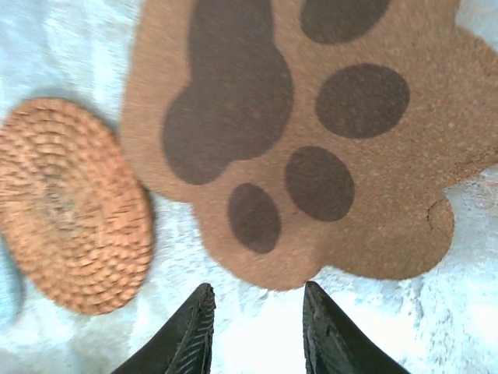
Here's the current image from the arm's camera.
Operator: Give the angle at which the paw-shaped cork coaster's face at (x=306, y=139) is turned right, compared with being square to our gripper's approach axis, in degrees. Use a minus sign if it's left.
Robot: -22
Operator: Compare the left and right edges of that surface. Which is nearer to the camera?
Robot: Right
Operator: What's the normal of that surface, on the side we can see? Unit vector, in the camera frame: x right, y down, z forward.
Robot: (-0.39, 0.22, -0.90)
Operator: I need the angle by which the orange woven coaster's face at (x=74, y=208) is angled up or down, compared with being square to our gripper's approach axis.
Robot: 12 degrees up
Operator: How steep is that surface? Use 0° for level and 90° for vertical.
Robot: 1 degree
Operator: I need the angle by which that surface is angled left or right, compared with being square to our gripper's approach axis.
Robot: 22 degrees left
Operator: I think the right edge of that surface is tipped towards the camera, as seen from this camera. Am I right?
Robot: Yes
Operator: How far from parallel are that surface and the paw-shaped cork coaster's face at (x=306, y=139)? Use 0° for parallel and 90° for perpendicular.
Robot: 0 degrees
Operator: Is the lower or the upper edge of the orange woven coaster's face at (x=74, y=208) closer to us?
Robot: Upper
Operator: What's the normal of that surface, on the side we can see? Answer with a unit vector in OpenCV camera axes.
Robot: (-0.38, 0.22, -0.90)
